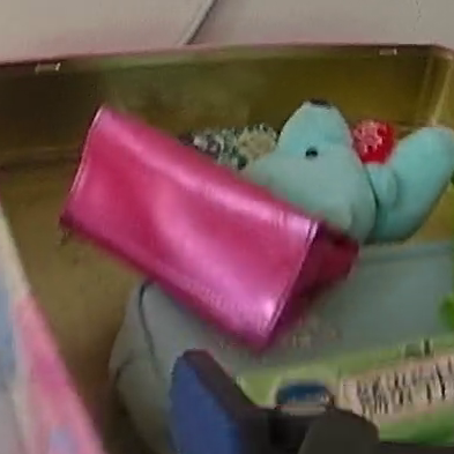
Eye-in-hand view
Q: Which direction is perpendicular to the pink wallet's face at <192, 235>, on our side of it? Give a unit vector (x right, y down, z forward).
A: (-0.48, 0.15, -0.86)
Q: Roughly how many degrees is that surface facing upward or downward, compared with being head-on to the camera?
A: down by 11 degrees
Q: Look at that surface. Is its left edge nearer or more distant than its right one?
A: more distant
